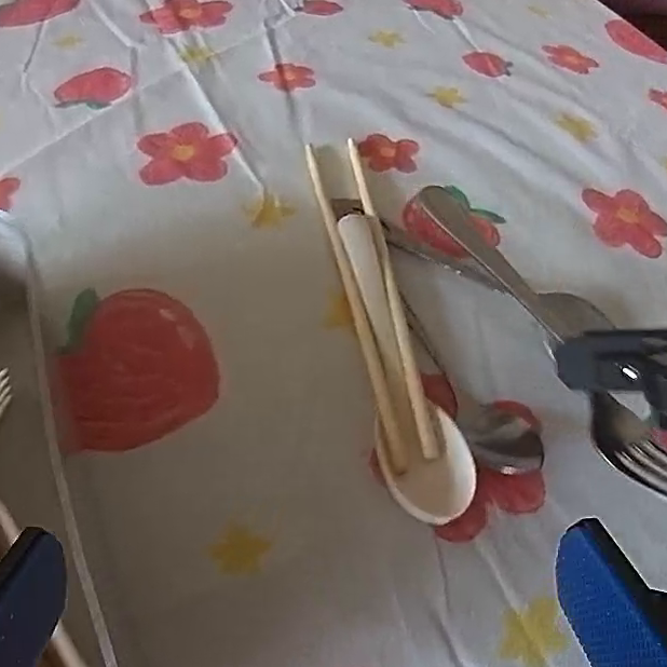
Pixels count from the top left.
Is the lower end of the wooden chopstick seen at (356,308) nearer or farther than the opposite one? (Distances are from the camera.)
Nearer
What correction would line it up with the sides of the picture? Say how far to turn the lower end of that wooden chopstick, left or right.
Turn it left by 17°
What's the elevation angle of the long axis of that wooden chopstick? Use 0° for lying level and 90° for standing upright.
1°
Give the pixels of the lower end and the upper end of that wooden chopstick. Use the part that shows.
(403,472) and (305,145)
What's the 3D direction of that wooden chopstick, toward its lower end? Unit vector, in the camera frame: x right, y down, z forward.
x=0.21, y=0.78, z=-0.59
